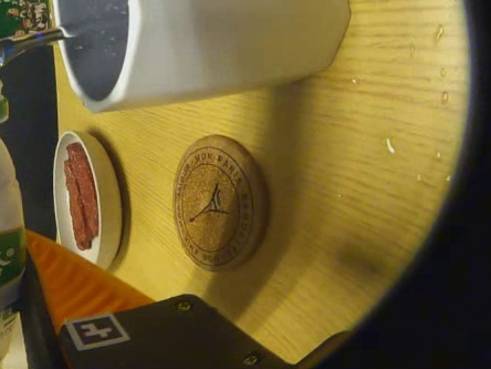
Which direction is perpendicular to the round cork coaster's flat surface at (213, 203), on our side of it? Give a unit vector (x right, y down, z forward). [-0.68, 0.17, -0.71]
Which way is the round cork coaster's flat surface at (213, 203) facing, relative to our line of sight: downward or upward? downward
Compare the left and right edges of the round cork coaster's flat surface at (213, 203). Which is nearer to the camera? the right edge
